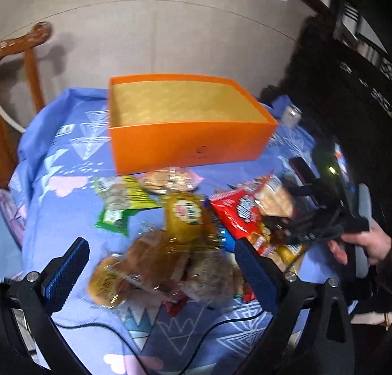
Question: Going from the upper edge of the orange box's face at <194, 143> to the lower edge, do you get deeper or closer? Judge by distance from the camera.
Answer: deeper

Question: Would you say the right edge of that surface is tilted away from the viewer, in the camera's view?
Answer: yes

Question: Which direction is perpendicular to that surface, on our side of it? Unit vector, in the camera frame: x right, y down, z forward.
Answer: x=0.31, y=0.83, z=-0.46

